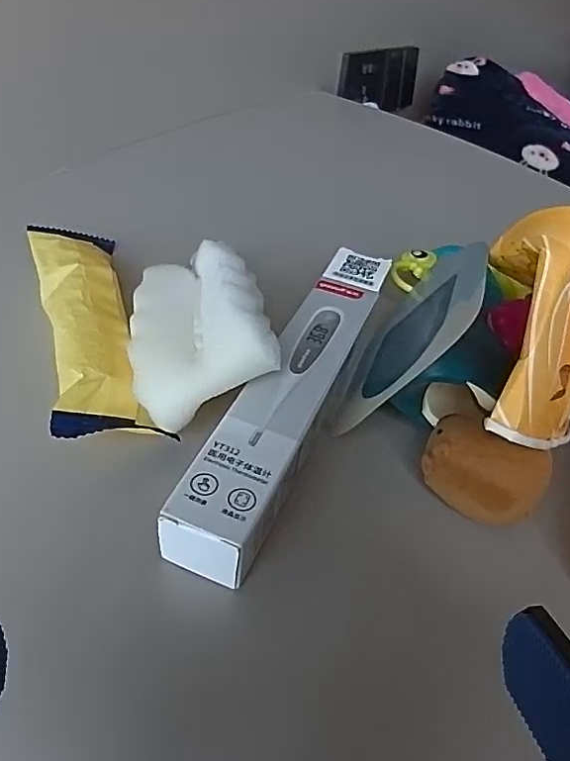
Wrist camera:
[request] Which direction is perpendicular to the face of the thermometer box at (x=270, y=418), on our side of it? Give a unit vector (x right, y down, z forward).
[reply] x=0.12, y=-0.73, z=-0.68
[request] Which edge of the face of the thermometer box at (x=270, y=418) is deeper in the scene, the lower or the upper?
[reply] The upper edge
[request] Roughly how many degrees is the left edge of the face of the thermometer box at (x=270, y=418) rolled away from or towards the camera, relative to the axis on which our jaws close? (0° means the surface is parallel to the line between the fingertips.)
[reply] 4 degrees towards the camera
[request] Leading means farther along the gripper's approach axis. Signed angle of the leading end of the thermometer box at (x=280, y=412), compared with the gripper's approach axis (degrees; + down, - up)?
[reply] -34
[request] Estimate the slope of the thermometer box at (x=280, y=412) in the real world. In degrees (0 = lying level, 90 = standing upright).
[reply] 0 degrees
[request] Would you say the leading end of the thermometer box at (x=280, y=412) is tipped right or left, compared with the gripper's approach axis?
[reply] Right
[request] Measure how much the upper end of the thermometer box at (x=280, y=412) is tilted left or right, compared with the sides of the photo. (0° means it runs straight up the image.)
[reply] 30 degrees right
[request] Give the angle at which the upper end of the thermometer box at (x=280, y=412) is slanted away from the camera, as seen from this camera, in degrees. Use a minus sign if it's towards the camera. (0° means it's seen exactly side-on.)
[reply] 48
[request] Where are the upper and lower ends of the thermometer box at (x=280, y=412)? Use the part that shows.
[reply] (x=372, y=251) and (x=189, y=573)
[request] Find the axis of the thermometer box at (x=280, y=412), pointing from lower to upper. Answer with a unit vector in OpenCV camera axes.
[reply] x=0.36, y=-0.61, z=0.71
